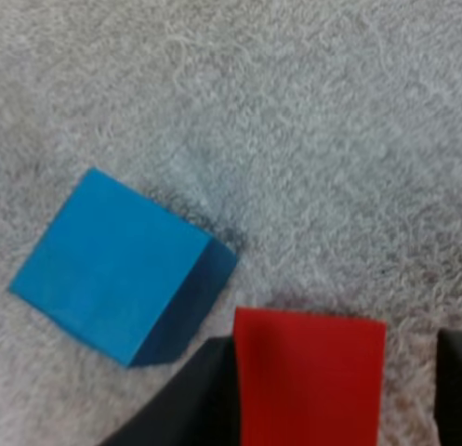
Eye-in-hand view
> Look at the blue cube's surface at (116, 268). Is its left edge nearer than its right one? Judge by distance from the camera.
No.
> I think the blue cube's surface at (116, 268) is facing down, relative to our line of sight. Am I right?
No.
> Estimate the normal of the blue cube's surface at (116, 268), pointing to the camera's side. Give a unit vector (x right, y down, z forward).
[-0.18, -0.24, -0.96]
